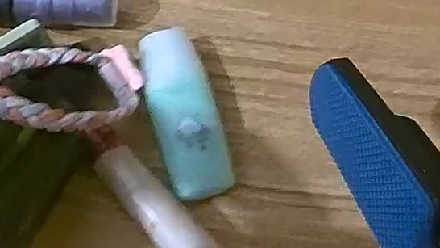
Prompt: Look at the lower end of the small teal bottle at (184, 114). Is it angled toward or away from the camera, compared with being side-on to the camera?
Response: Toward the camera

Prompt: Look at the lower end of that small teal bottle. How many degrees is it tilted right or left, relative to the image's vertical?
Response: Right by 14 deg

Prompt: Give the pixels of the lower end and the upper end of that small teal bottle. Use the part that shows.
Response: (204, 198) and (162, 30)

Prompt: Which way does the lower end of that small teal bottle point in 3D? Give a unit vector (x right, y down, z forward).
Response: x=0.27, y=0.89, z=-0.38

